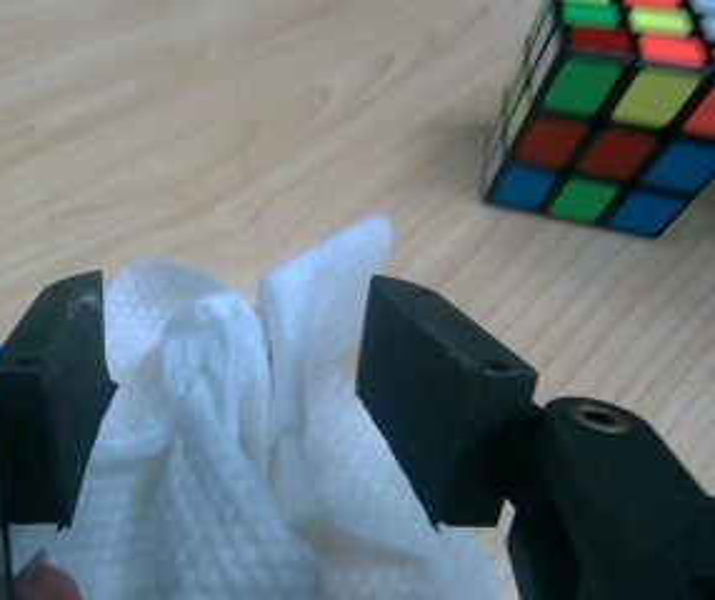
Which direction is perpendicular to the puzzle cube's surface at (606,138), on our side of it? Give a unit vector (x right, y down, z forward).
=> (-0.16, 0.71, -0.68)
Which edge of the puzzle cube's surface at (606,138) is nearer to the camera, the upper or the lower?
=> The upper edge.
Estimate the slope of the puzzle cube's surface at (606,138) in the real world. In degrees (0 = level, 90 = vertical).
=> 89°.
